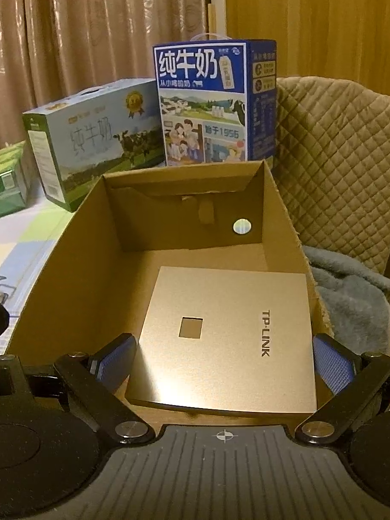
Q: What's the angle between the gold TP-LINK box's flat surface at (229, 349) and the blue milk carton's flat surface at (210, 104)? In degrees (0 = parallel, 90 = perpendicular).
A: 84°
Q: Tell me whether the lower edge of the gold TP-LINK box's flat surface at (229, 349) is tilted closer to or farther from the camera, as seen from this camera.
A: closer
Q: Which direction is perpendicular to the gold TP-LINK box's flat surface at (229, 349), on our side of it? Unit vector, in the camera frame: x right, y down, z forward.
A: [-0.07, -0.66, -0.74]
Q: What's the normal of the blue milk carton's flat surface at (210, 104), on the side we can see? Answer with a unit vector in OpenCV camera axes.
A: [-0.64, 0.54, -0.55]
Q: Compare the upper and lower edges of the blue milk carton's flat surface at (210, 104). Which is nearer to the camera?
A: upper
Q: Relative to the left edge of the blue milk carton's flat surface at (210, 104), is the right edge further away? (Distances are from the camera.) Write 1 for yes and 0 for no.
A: 0
